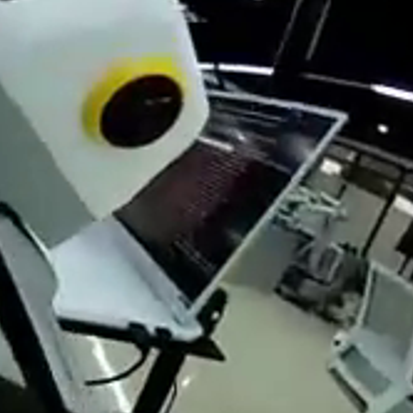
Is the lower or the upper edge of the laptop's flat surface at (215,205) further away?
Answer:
Upper.
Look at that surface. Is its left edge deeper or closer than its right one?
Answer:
Deeper.
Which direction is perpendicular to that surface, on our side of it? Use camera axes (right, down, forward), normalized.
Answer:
(-0.71, -0.54, -0.45)
